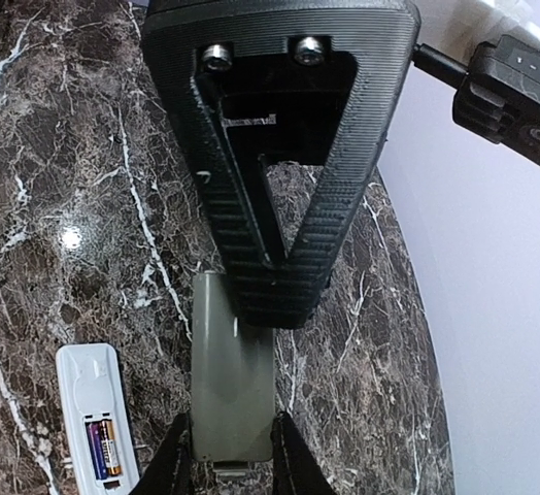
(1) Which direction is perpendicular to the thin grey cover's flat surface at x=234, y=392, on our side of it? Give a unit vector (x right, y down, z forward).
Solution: (0.17, -0.21, -0.96)
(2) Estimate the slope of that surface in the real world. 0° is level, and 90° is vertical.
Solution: 31 deg
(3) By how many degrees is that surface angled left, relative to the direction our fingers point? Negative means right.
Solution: -5
